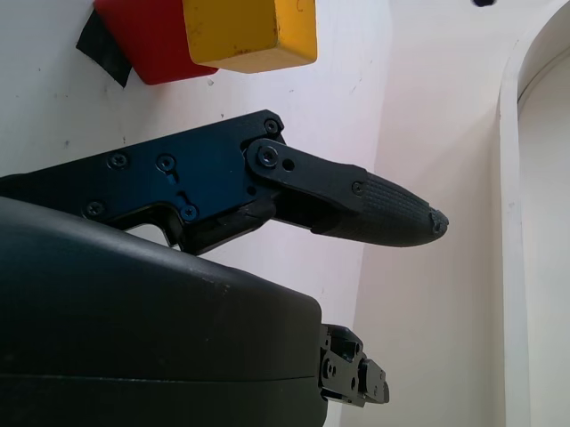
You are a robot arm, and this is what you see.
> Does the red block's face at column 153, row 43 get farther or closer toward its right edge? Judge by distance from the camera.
closer
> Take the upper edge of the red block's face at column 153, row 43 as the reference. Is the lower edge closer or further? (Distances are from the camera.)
further
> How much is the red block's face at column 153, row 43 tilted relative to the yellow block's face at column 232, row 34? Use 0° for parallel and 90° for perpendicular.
36 deg
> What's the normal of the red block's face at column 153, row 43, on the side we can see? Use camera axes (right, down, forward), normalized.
x=-0.25, y=0.76, z=-0.59
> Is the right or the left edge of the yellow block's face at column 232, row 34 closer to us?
right
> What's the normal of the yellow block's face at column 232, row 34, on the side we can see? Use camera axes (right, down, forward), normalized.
x=-0.37, y=0.24, z=-0.90
